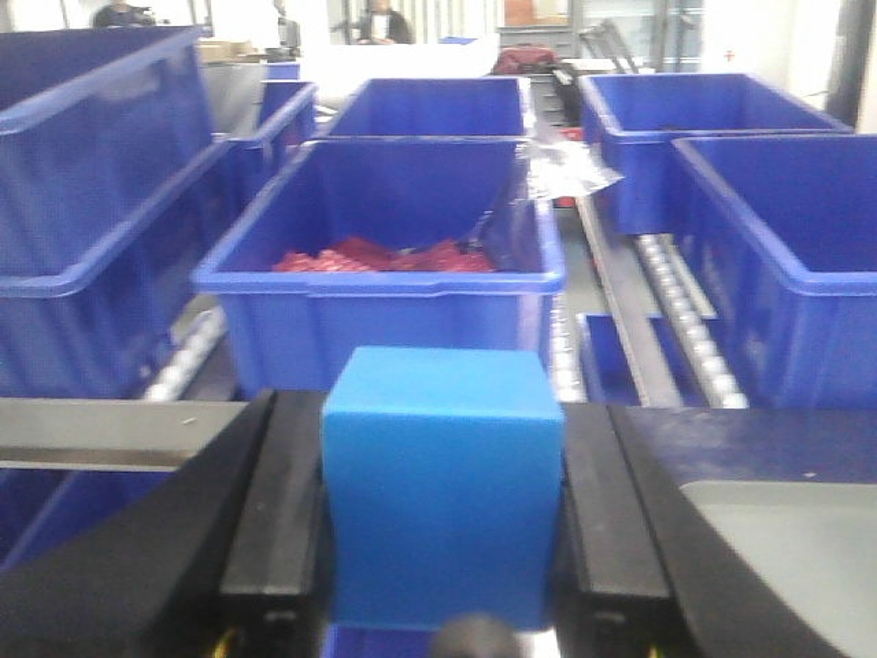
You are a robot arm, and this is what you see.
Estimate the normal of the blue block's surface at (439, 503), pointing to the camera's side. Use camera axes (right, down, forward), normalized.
(0.00, 0.50, -0.87)

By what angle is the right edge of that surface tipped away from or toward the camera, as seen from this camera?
0 deg

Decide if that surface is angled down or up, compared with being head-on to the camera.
down

